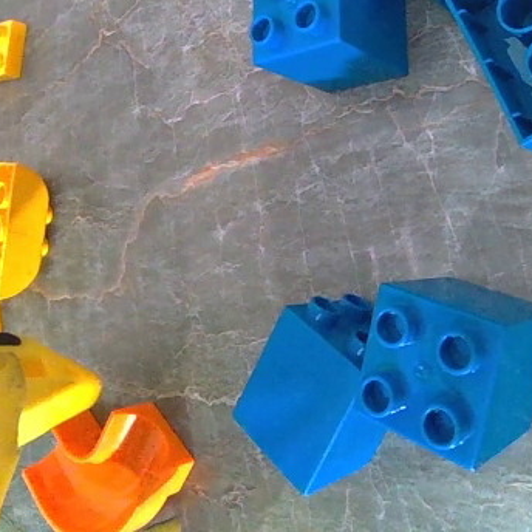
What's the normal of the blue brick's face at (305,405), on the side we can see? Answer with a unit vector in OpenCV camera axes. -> x=-0.65, y=-0.01, z=-0.76
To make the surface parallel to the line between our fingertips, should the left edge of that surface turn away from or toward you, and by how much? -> Turn it 35 degrees toward me
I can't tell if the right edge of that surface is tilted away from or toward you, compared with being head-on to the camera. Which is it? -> Toward
